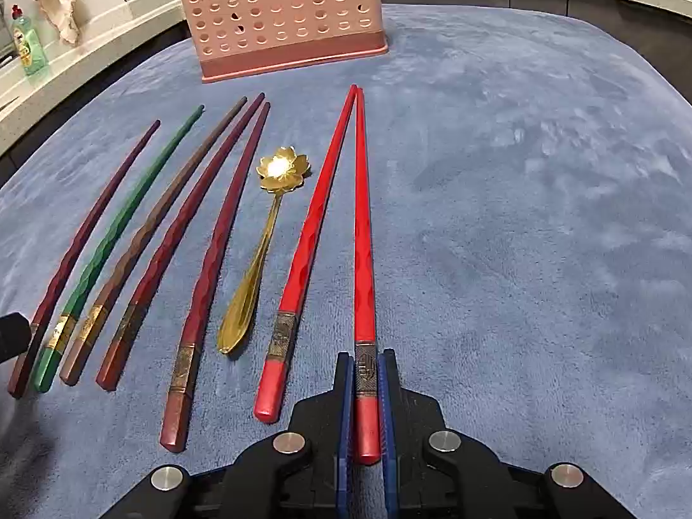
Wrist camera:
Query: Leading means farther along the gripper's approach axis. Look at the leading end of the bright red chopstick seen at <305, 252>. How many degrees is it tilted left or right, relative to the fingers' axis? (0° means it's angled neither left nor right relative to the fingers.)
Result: 6° right.
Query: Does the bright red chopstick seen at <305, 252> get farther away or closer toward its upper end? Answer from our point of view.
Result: Farther away.
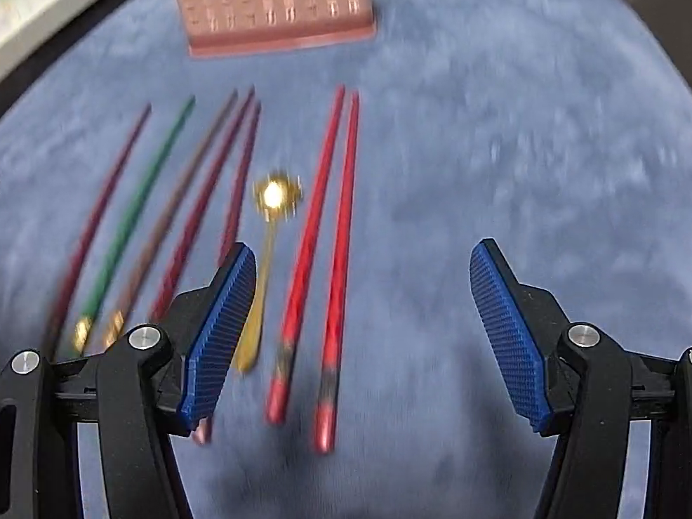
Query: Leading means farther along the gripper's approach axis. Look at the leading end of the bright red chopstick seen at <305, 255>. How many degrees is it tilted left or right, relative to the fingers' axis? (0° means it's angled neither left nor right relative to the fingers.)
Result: 6° right.
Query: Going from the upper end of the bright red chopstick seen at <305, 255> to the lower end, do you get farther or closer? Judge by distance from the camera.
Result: Closer.
